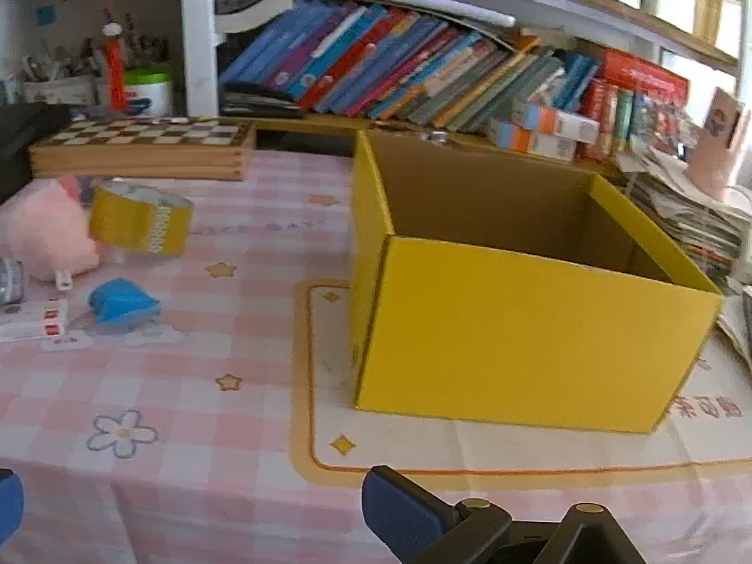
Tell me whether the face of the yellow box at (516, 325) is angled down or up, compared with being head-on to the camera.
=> Down
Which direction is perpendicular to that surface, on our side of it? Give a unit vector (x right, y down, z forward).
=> x=0.07, y=0.52, z=-0.85
